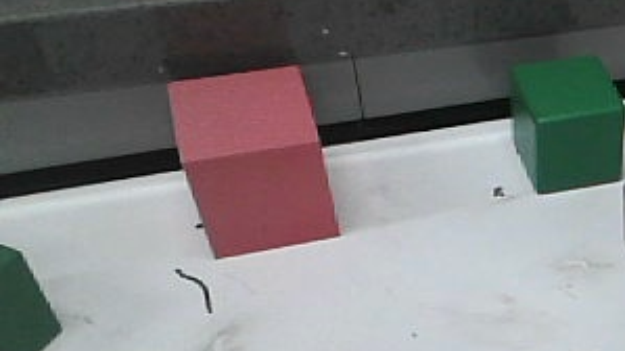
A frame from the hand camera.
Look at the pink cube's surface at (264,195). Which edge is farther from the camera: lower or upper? lower
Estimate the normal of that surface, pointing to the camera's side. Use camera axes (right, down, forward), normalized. x=0.16, y=0.64, z=-0.76
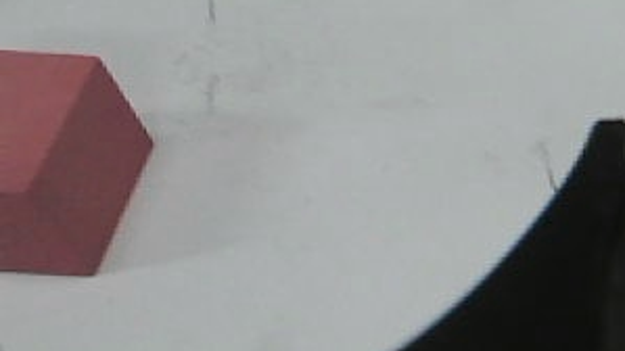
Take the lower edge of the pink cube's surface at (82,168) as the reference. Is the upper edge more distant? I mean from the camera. nope
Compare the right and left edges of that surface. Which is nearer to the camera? left
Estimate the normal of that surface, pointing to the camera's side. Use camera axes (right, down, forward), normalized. x=0.93, y=0.07, z=-0.35
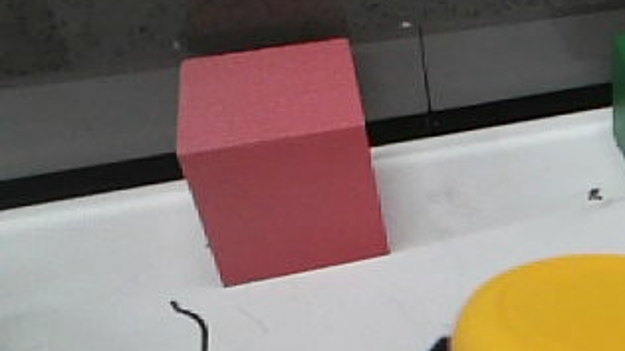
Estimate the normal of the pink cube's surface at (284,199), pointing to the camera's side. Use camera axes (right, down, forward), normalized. x=0.08, y=0.59, z=-0.80
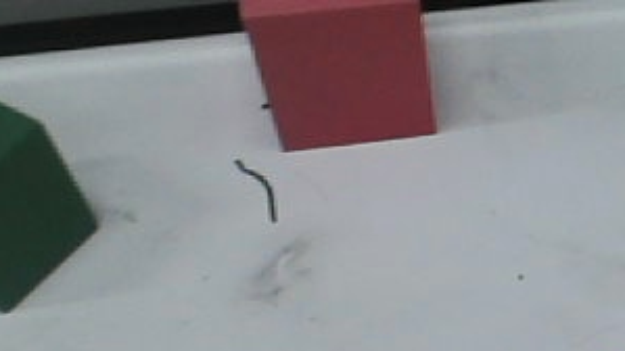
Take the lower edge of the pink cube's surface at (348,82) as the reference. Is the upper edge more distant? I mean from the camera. nope
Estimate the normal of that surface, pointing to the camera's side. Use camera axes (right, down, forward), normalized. x=0.07, y=0.72, z=-0.69
